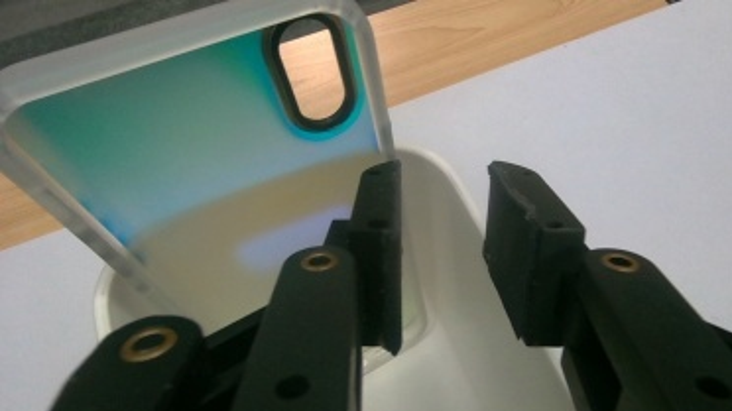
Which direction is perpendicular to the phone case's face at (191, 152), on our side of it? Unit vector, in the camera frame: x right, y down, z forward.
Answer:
[0.40, 0.63, -0.67]
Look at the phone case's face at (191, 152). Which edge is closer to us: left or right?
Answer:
Left.
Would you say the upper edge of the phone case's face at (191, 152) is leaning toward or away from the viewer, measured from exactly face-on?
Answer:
Toward.
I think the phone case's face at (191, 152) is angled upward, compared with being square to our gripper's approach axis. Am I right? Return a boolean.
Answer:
False
